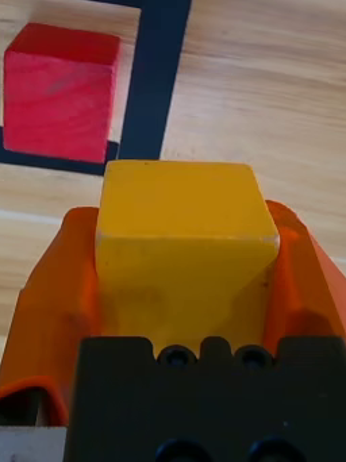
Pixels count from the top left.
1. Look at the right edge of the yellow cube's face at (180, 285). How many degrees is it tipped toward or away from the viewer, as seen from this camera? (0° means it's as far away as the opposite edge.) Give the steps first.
Normal (right, down, forward): (0.04, 0.52, -0.85)
Result: away by 4 degrees
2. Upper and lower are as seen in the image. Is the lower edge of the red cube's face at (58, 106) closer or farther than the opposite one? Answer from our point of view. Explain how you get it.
Normal (right, down, forward): (0.03, 0.60, -0.80)
Result: farther
